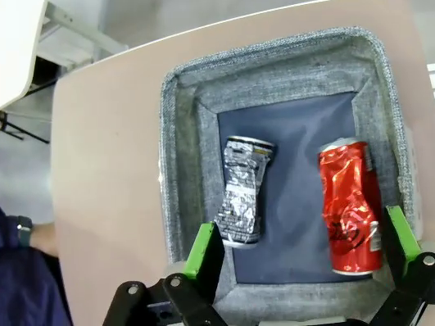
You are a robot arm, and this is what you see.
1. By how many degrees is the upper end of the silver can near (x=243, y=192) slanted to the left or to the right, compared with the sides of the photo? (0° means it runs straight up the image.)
Right by 8 degrees
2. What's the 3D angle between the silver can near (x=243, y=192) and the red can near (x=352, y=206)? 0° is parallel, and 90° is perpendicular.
15 degrees
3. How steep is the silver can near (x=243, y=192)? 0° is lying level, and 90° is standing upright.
2 degrees
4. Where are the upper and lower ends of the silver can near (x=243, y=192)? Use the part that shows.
(x=251, y=137) and (x=235, y=247)
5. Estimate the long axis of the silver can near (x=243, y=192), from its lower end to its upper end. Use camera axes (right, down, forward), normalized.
(0.16, -0.99, 0.07)
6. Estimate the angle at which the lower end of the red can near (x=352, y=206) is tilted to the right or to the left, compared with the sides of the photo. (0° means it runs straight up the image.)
Right by 6 degrees
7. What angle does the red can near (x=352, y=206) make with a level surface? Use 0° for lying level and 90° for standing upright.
3 degrees
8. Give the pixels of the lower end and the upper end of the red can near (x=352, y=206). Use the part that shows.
(x=358, y=275) and (x=343, y=138)
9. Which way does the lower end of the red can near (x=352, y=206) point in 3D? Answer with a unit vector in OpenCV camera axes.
(0.10, 0.99, -0.08)
